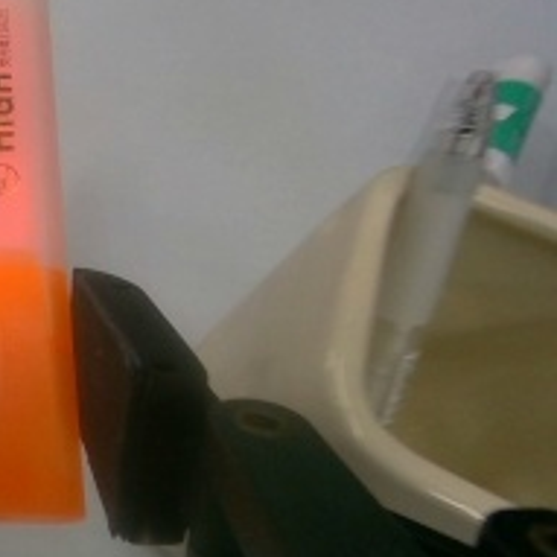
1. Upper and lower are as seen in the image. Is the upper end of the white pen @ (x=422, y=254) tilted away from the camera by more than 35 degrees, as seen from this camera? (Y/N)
N
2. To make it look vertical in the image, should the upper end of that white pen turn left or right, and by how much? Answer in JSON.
{"turn": "left", "degrees": 17}
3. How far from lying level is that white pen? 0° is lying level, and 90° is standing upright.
54 degrees.
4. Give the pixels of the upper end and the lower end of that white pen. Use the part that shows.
(x=479, y=73) and (x=371, y=417)
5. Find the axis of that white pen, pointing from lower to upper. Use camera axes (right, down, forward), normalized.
x=0.17, y=-0.91, z=-0.37
